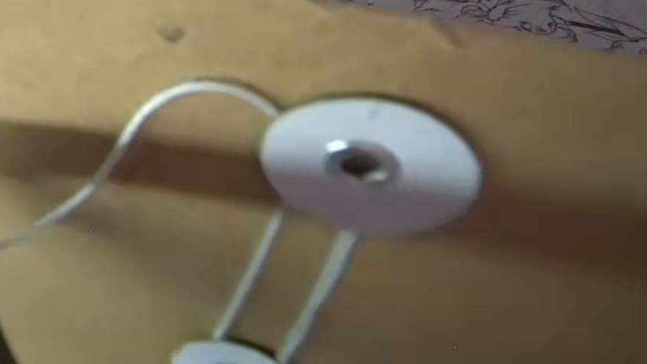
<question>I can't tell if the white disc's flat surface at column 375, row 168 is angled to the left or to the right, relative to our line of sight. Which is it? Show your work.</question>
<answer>Normal (right, down, forward): (0.12, 0.74, -0.66)
Result: Right.</answer>
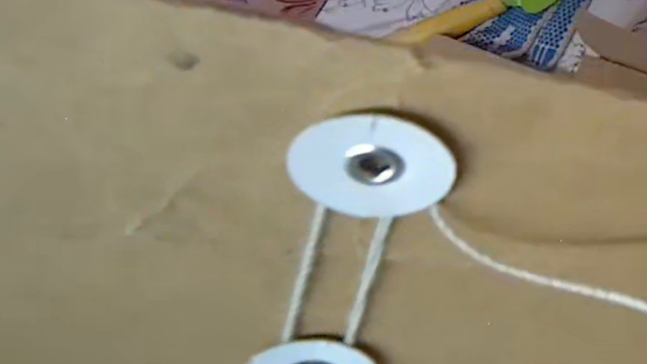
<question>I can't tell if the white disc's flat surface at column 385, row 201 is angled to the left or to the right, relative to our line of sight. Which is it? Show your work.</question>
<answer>Normal (right, down, forward): (-0.21, 0.76, -0.61)
Result: Left.</answer>
